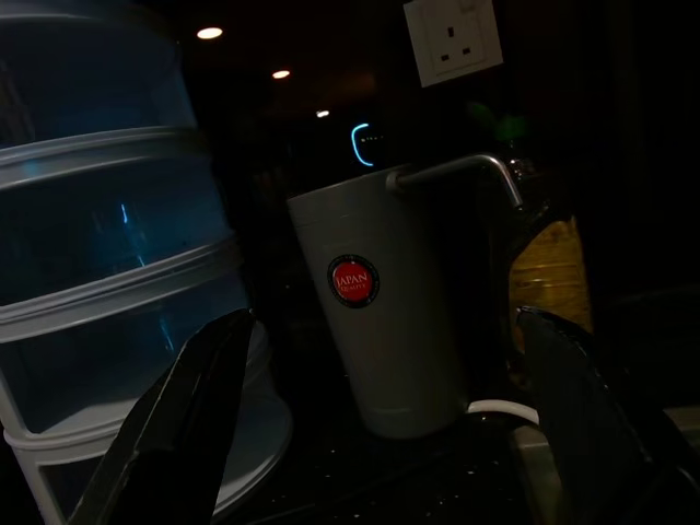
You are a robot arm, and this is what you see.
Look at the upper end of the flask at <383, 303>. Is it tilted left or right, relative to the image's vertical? Left.
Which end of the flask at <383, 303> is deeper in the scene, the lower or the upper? Lower.
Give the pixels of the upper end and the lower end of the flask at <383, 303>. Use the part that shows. <340, 180> and <429, 434>
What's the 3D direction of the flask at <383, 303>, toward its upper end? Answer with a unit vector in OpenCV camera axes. x=-0.33, y=-0.92, z=-0.23
